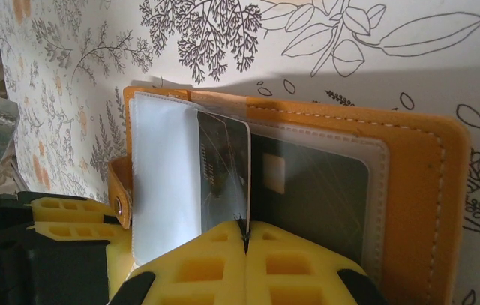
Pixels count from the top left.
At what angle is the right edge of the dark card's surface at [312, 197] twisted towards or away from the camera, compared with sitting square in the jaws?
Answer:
44° towards
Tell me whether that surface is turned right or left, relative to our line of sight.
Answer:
left
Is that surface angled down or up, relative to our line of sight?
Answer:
down
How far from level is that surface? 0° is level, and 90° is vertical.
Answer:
3°
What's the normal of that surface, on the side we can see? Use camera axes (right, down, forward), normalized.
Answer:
[-0.69, 0.18, -0.70]
